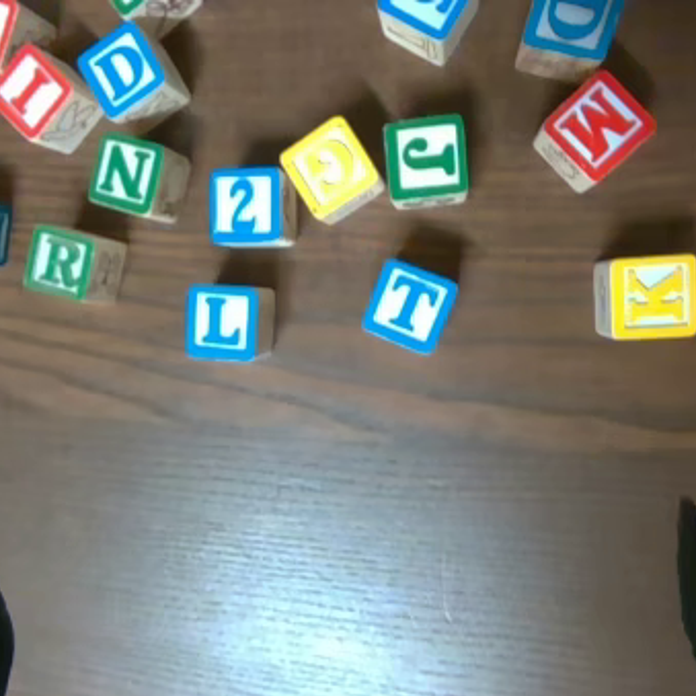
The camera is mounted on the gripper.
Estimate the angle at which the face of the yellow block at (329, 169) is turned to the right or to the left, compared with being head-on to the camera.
10° to the left

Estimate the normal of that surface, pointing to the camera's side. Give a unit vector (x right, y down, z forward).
[-0.14, 0.09, -0.99]

